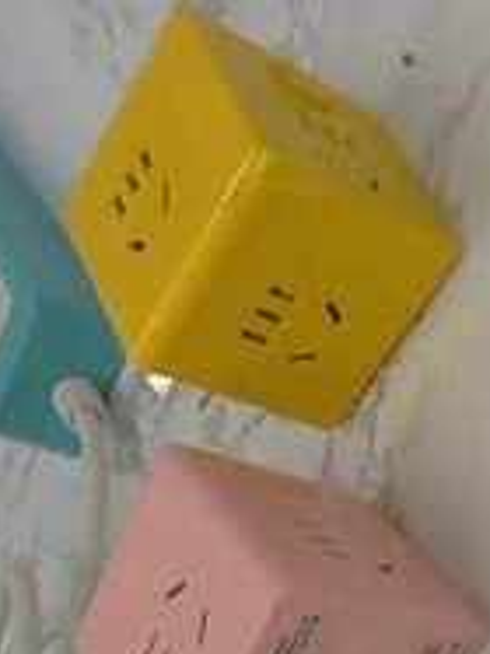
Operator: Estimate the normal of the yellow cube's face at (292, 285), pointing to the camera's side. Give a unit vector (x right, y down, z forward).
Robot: x=0.31, y=0.57, z=-0.76
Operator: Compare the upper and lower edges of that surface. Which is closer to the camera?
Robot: Upper.
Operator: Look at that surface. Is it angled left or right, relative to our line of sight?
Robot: Right.
